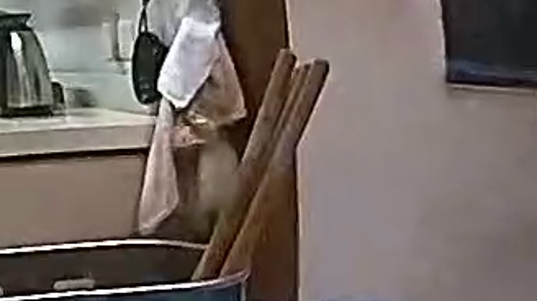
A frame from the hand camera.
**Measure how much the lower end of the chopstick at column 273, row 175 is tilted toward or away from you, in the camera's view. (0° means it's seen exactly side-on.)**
5 deg toward.

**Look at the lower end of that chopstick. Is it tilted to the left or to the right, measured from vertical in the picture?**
Left.

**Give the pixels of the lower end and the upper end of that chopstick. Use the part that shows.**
column 224, row 291 and column 318, row 57

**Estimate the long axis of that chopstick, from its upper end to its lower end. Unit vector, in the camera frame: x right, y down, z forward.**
x=-0.40, y=0.91, z=-0.10

